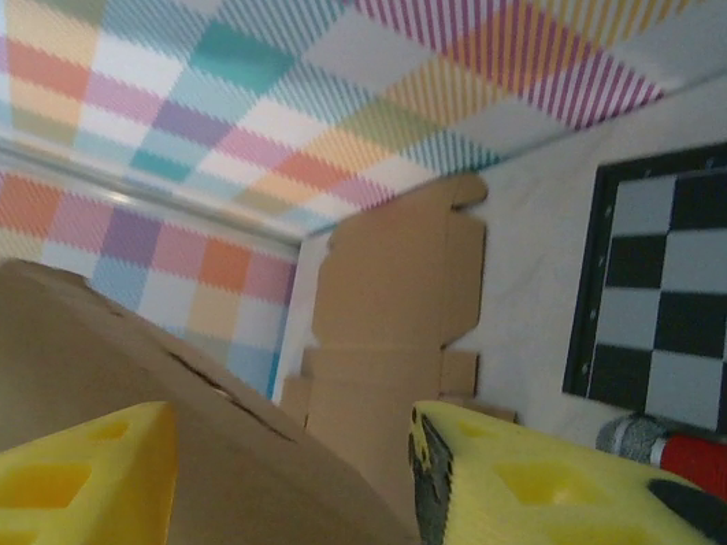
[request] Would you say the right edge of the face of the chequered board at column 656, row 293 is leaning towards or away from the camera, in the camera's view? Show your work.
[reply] Normal (right, down, forward): [-0.82, -0.26, -0.51]
Result: towards
